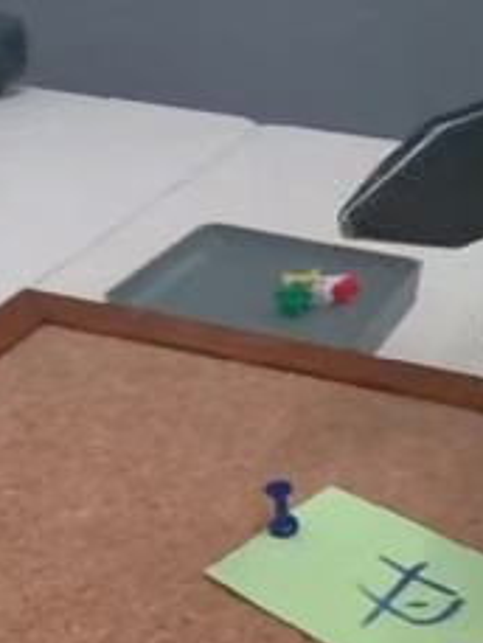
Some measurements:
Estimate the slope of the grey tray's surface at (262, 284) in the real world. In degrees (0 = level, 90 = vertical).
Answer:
1°
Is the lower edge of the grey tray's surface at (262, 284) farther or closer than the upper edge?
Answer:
closer
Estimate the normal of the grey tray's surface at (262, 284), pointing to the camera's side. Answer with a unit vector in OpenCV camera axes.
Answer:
[0.02, -0.92, -0.38]
